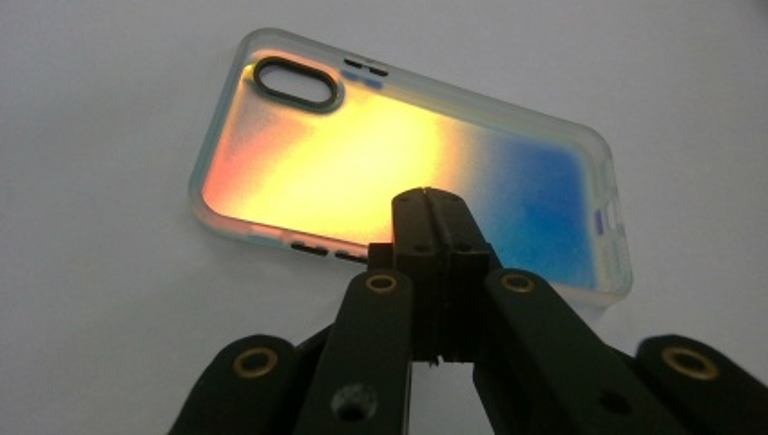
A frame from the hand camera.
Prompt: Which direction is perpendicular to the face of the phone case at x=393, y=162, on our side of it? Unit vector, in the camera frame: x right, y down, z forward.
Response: [0.27, -0.37, -0.89]

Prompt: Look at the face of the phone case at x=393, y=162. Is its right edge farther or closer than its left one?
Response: farther

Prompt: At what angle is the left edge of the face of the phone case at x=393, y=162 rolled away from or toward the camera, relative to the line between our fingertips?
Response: toward the camera by 15 deg

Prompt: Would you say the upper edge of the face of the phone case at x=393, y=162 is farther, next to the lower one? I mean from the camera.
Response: yes

